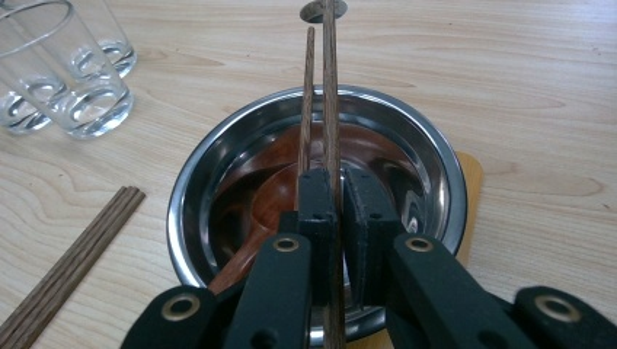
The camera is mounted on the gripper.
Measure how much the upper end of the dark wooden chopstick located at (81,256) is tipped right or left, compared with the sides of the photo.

right by 39 deg

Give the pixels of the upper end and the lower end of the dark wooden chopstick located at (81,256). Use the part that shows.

(136,188) and (5,348)

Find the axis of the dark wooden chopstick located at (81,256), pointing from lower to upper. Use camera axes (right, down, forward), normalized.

(0.40, -0.79, 0.47)

